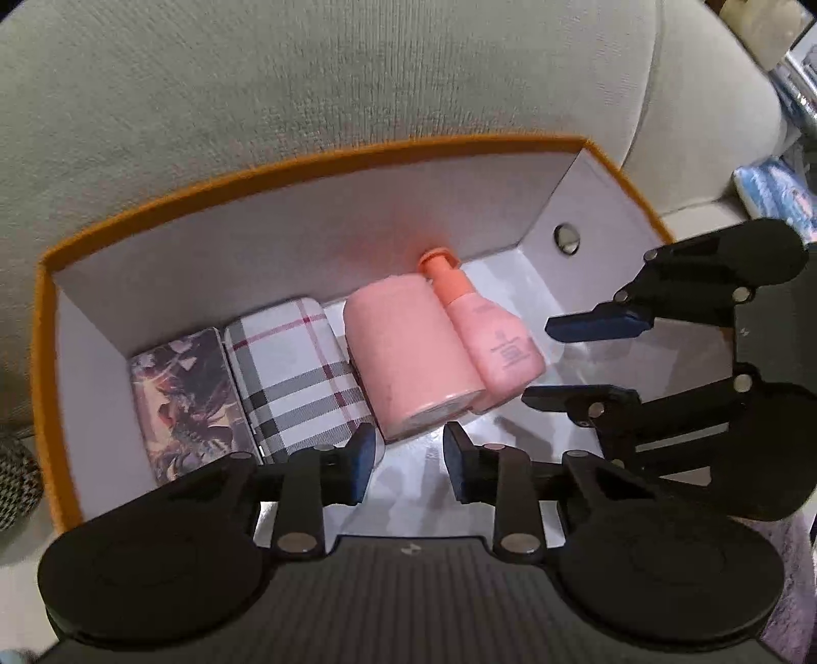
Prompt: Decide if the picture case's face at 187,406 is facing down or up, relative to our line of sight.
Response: Up

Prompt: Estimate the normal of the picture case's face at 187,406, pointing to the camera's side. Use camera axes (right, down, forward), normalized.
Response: [0.23, -0.44, -0.87]

